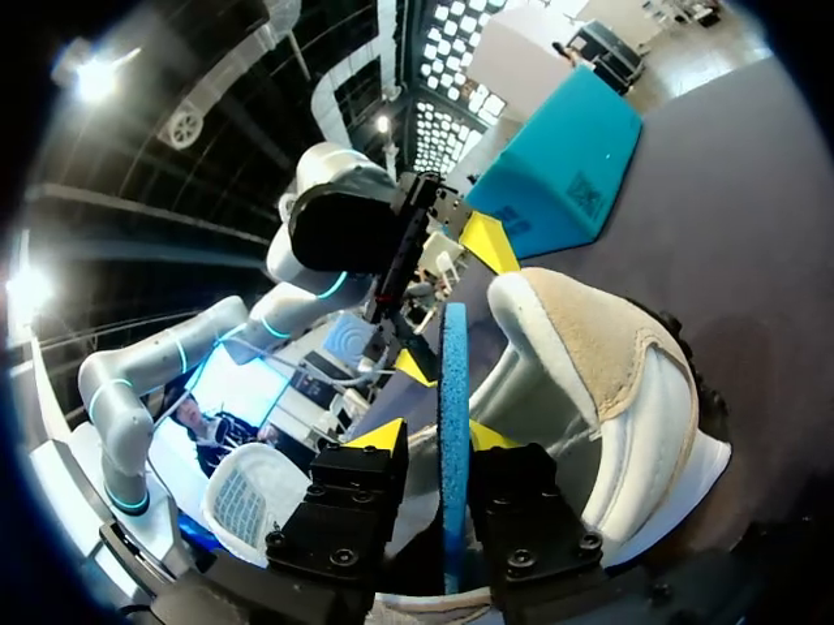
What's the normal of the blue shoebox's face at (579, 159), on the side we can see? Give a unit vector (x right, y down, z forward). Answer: (0.11, 0.08, -0.99)
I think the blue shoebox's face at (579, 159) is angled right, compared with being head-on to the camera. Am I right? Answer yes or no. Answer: Yes.
